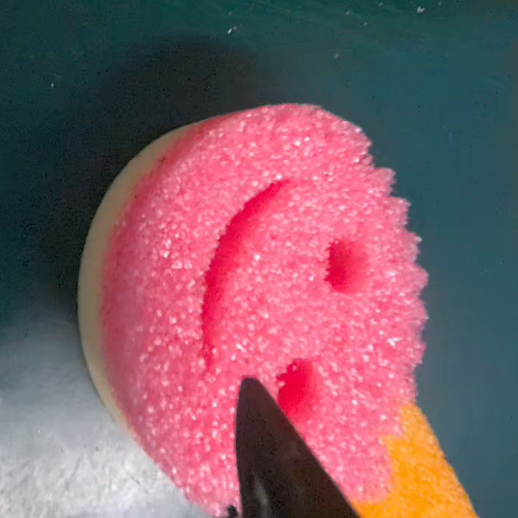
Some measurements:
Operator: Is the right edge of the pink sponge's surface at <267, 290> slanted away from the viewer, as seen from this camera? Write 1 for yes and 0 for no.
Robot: 1
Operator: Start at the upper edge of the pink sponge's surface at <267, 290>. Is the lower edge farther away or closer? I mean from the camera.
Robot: Farther away
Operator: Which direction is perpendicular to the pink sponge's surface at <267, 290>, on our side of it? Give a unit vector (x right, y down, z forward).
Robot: x=0.60, y=0.11, z=-0.79
